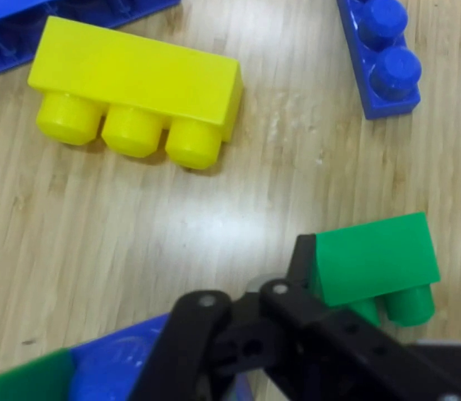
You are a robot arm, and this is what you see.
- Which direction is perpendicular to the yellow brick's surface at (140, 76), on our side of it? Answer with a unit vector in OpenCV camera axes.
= x=-0.16, y=-0.07, z=-0.99
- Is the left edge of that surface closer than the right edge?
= No.
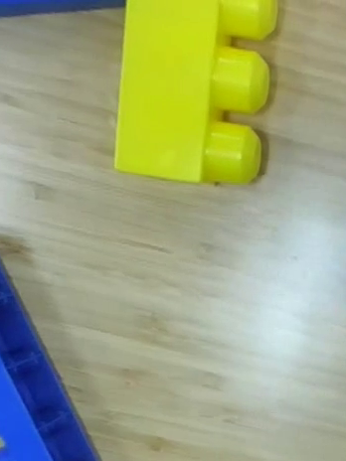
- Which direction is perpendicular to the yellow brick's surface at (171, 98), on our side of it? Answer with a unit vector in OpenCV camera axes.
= x=-0.25, y=0.07, z=-0.96
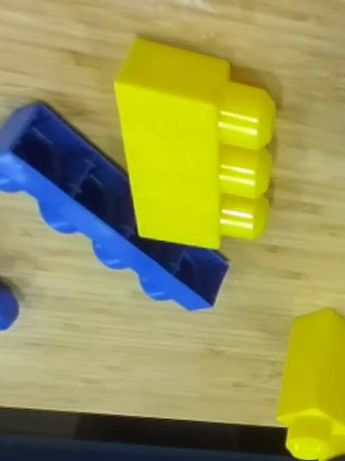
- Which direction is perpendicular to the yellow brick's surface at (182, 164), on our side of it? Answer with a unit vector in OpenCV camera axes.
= x=-0.17, y=0.75, z=-0.64
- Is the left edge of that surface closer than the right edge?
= No.
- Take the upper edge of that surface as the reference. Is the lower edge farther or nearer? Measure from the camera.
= Farther.
